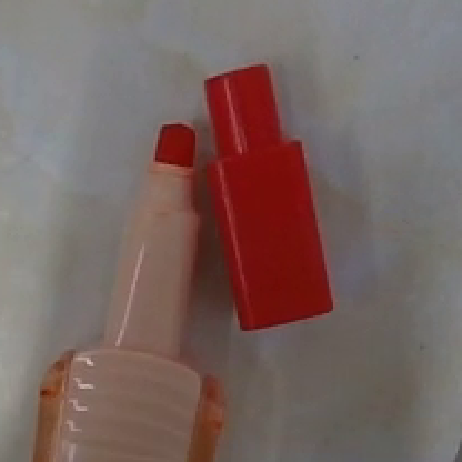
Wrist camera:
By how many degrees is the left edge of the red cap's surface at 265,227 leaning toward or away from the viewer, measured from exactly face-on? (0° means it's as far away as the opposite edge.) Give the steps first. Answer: Normal (right, down, forward): x=-0.07, y=0.06, z=-1.00
Result: away from the viewer by 2 degrees
